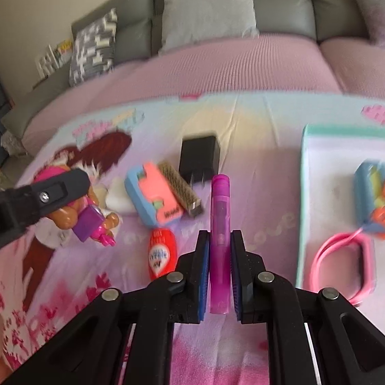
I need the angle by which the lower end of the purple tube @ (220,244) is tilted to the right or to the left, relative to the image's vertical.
1° left
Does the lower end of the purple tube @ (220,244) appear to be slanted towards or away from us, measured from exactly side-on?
Towards
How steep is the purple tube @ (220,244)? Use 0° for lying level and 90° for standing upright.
13°
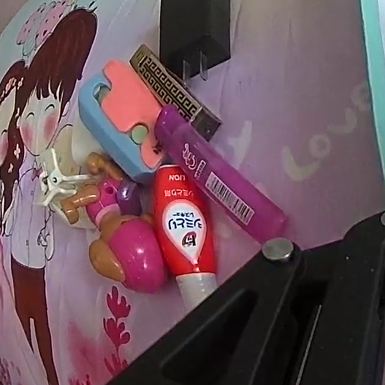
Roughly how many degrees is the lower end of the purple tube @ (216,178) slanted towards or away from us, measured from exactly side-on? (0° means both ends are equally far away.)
26° towards
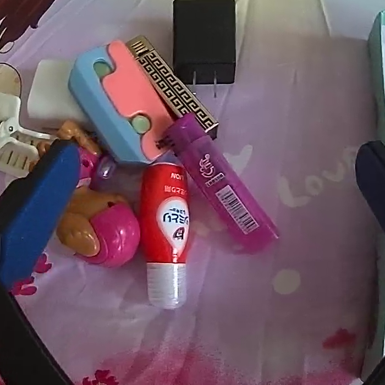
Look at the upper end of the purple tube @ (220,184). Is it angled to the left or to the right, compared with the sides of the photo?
Left
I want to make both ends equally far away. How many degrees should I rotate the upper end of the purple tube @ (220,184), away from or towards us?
Turn it 2° away from us
